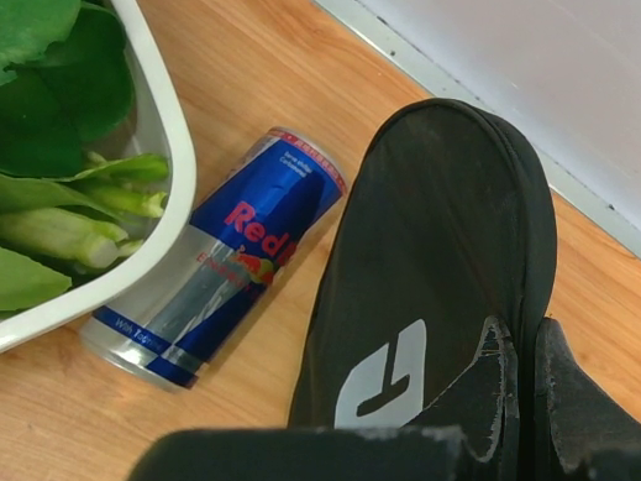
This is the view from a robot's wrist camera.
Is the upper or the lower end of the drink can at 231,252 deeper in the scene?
upper
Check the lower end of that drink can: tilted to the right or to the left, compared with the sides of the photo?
left
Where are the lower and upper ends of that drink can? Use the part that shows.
137,374 and 314,145
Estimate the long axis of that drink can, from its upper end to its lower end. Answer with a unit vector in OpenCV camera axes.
x=-0.53, y=0.80, z=-0.28
